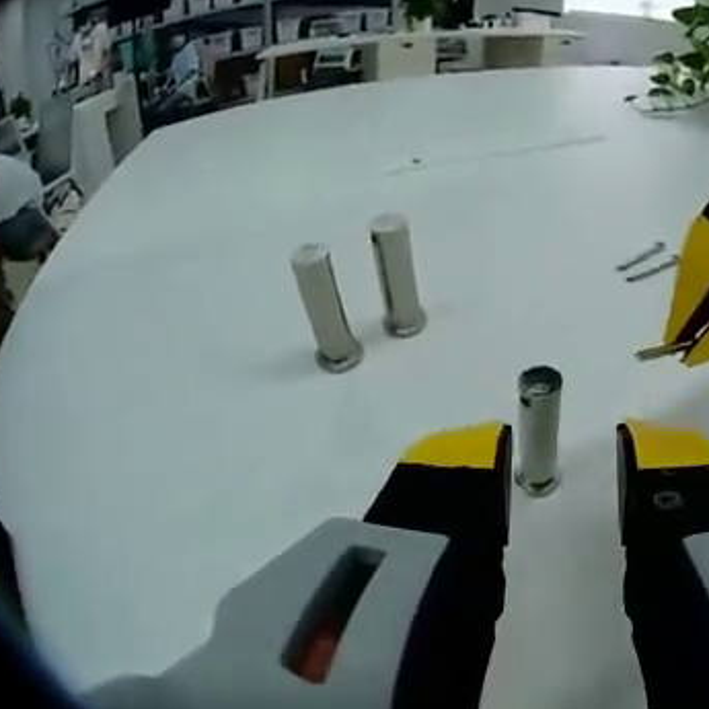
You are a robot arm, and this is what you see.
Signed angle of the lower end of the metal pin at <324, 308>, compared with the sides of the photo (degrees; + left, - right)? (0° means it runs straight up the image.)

-18

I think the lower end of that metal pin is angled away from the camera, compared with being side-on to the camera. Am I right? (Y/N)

Y

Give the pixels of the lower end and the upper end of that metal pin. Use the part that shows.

<346, 370> and <305, 244>

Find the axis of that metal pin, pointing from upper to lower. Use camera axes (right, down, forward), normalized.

x=0.24, y=0.72, z=0.66

